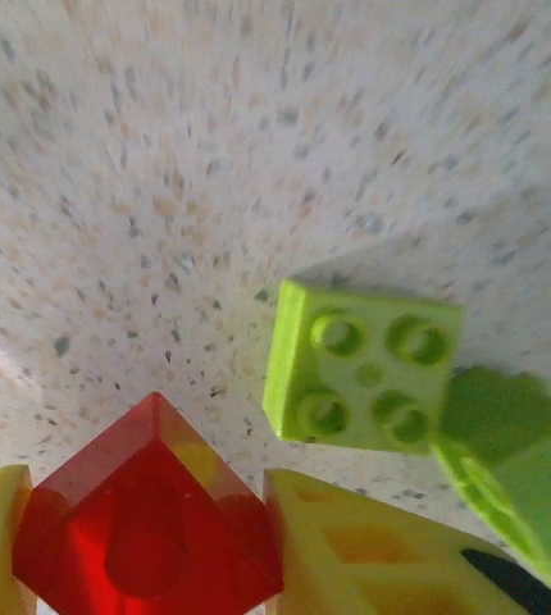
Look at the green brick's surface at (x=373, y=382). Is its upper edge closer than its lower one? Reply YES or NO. YES
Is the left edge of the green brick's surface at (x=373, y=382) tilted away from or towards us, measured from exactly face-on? towards
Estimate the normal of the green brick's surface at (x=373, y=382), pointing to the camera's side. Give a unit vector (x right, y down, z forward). x=0.20, y=0.18, z=-0.96
